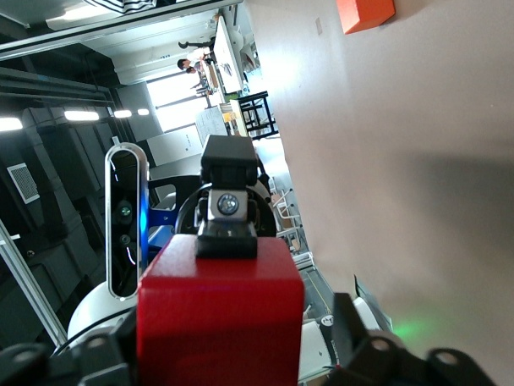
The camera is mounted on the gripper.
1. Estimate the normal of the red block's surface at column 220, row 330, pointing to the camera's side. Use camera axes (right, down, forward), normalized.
x=0.06, y=0.10, z=-0.99
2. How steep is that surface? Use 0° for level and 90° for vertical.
88 degrees.
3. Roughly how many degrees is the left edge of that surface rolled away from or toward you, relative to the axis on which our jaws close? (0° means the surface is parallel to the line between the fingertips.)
6 degrees toward.
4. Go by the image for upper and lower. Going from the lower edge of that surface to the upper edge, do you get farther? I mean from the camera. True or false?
False.
